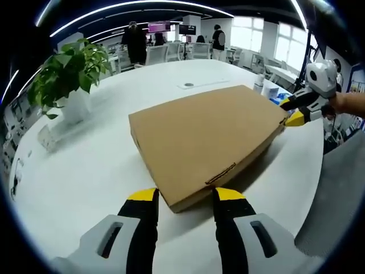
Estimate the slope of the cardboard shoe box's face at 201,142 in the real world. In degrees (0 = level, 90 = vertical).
1 degree
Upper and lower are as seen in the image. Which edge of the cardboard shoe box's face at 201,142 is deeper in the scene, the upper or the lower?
upper
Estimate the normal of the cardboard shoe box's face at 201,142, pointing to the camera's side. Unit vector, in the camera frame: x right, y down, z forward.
[-0.02, -0.68, -0.73]
